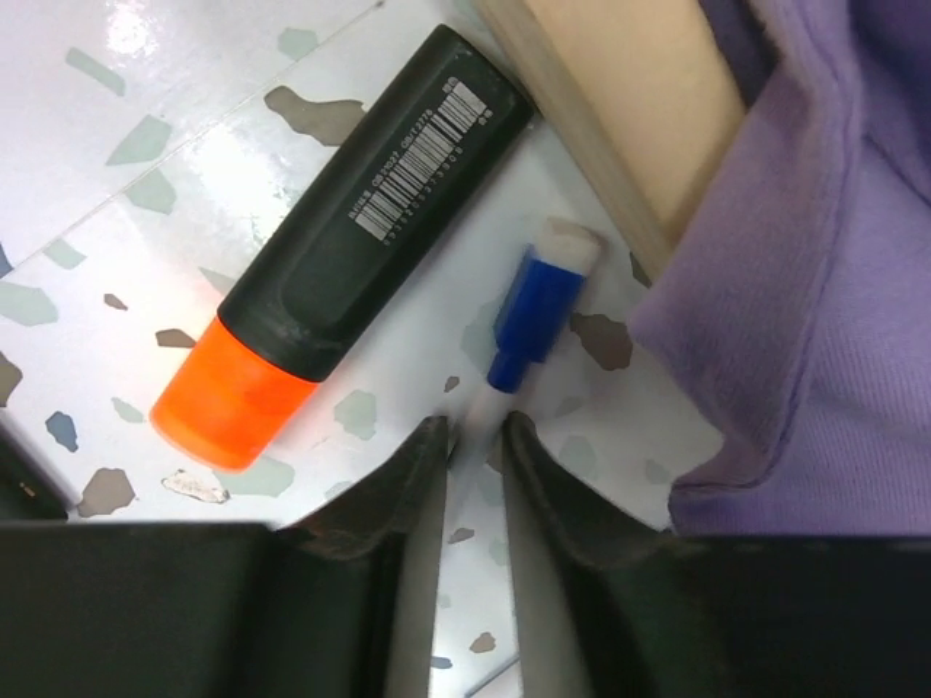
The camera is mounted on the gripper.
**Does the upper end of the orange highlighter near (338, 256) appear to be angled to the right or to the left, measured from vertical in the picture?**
To the right

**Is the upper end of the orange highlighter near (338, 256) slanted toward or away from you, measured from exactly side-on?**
Toward me

